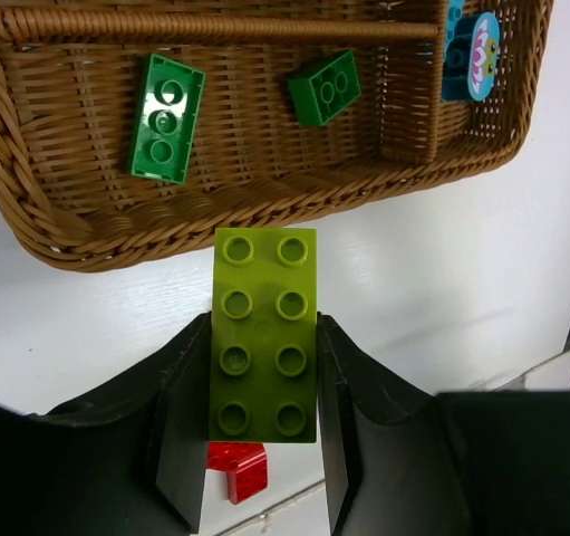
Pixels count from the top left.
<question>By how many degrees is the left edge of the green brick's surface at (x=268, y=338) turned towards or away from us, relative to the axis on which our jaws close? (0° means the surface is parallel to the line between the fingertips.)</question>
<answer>towards us by 3 deg</answer>
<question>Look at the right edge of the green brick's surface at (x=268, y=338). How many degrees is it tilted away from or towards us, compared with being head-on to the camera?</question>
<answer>0 deg</answer>
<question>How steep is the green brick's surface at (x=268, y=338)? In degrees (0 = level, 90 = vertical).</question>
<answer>44 deg</answer>
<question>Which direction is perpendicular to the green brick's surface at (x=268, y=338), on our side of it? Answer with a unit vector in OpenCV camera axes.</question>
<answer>(0.05, -0.19, -0.98)</answer>
